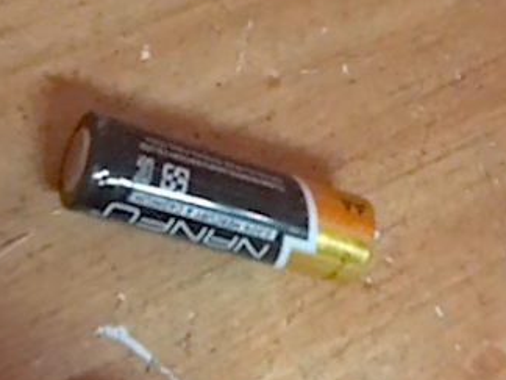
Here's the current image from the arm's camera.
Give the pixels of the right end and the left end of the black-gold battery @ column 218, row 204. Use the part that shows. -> column 372, row 250 and column 64, row 156
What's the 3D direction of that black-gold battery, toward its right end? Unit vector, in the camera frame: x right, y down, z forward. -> (0.88, 0.26, 0.40)
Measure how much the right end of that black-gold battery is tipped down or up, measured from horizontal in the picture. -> 17 degrees down
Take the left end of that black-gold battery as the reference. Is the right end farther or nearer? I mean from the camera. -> farther
